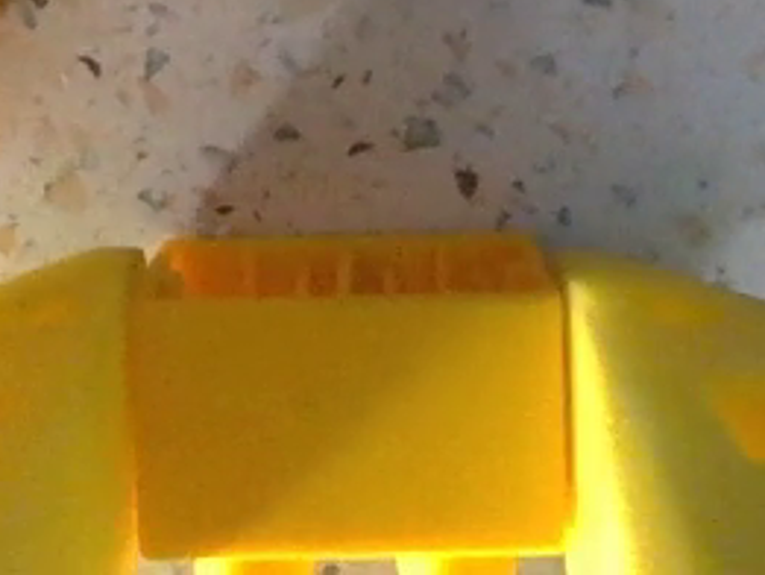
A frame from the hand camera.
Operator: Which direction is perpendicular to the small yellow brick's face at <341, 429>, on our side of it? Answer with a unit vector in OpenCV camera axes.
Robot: (0.04, 0.26, -0.96)
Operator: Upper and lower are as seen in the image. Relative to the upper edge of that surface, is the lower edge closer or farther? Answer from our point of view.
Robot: farther
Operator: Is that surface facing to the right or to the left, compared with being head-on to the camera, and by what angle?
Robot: to the right by 1°
